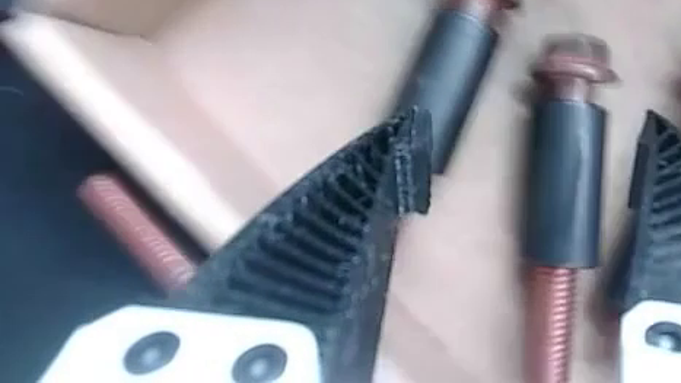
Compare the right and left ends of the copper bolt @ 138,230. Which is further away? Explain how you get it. Ends: right 189,279; left 86,179
Axis, left to right (right, down, forward): [0.74, 0.63, -0.23]
Result: the left end
